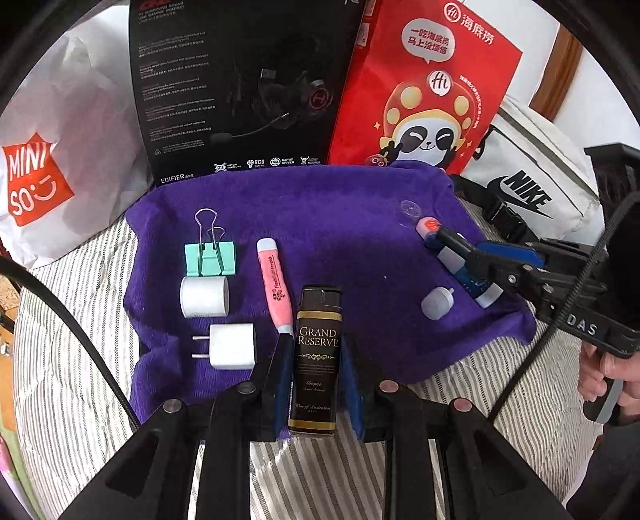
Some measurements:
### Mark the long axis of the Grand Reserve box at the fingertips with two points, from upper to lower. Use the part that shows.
(x=324, y=285) and (x=309, y=434)

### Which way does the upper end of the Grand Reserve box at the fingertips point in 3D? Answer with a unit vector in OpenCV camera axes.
[0.09, -0.88, 0.47]

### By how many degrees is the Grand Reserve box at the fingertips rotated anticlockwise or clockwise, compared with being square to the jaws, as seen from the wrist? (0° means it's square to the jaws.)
7 degrees clockwise

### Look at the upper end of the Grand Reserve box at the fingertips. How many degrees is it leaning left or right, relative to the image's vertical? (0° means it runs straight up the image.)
6 degrees right

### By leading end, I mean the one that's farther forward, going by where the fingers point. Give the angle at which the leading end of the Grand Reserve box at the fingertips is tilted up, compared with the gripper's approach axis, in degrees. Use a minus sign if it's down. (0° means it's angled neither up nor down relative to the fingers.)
51

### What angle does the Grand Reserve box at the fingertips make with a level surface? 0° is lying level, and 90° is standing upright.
7 degrees

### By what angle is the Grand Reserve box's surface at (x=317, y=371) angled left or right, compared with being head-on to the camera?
0 degrees

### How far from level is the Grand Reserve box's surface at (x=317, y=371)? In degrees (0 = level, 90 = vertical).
11 degrees

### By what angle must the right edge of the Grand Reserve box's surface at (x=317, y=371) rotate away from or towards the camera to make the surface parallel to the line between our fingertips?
turn it 1 degree away from the camera

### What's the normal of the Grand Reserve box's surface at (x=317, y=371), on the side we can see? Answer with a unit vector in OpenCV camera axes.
[0.01, -0.46, -0.89]

